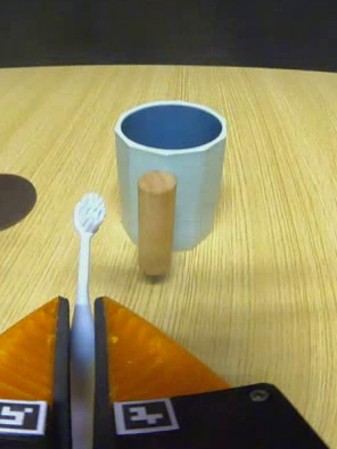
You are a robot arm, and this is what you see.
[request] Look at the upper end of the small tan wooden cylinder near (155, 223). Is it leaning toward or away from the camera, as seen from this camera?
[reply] toward
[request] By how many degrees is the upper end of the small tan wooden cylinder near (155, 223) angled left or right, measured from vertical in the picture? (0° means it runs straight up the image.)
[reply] right by 1 degree
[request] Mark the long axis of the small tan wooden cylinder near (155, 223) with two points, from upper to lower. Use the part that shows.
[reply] (156, 171) and (154, 276)
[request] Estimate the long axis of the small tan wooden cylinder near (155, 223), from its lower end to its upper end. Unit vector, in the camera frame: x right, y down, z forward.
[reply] [0.03, -0.72, -0.69]
